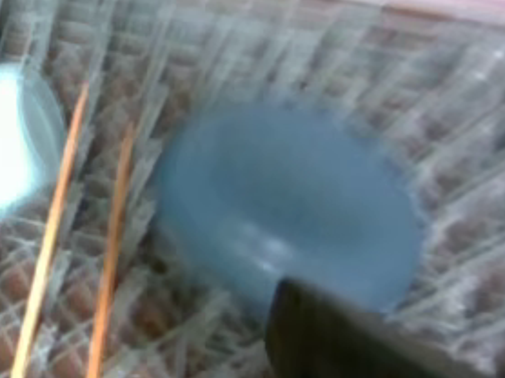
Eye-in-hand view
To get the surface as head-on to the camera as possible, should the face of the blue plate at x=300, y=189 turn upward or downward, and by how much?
Turn it down by 34 degrees.
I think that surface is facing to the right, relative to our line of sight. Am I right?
Yes.
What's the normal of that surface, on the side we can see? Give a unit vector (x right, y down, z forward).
[0.36, -0.51, -0.78]
